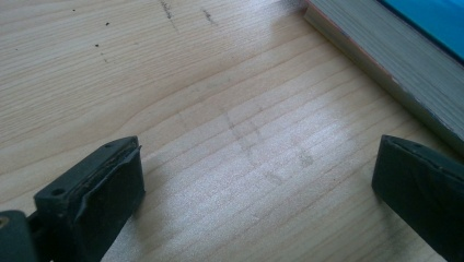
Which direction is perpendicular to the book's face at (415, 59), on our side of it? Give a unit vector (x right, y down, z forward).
(-0.88, 0.45, -0.13)
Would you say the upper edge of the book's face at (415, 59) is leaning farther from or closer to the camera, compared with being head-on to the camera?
Closer
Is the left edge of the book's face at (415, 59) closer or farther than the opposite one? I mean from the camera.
Farther
